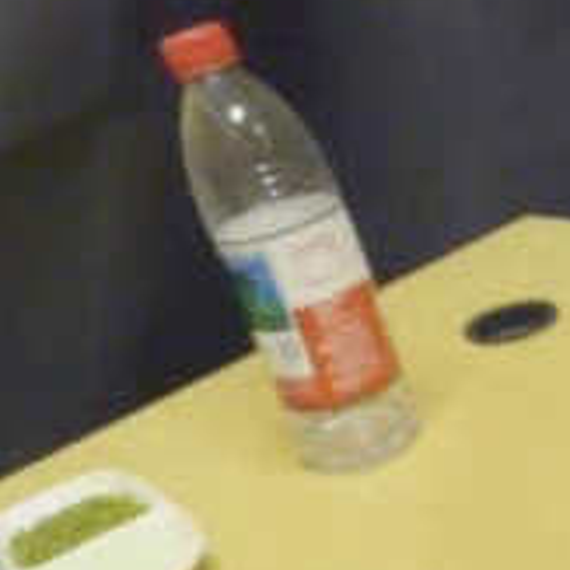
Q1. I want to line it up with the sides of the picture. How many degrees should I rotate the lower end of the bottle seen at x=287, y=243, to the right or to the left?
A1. turn it 21 deg left

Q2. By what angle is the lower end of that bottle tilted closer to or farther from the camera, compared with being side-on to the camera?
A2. 8 deg farther

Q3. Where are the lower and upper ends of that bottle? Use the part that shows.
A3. x=360, y=467 and x=194, y=26

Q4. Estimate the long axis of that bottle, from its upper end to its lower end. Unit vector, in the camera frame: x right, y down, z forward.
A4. (0.28, 0.94, 0.17)

